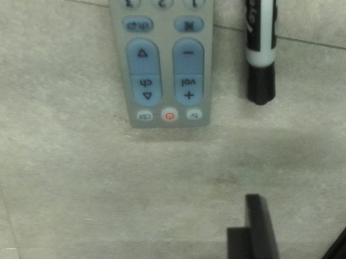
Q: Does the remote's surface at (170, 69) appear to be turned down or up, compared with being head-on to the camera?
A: Down.
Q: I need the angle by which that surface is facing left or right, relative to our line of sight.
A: 0 degrees.
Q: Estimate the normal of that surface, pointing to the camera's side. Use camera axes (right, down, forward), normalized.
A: [0.00, 0.69, -0.72]
